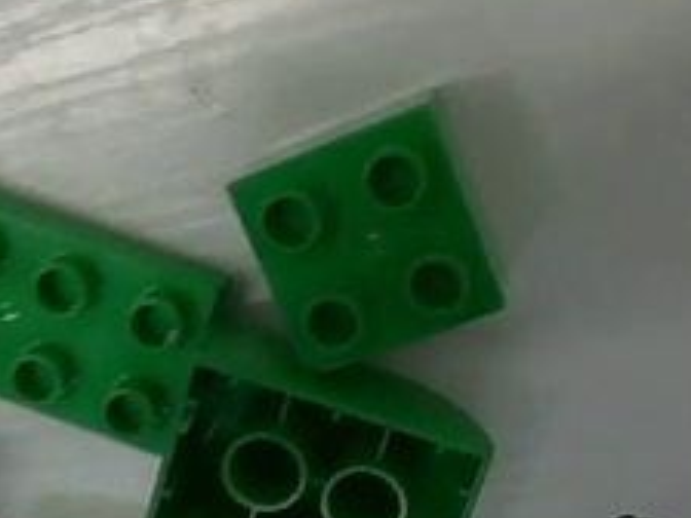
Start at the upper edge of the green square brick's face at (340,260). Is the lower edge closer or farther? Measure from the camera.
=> Farther
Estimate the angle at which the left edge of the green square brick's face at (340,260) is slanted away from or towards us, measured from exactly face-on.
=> Away from us by 7°
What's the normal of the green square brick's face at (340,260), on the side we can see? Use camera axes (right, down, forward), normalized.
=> x=-0.12, y=0.23, z=-0.97
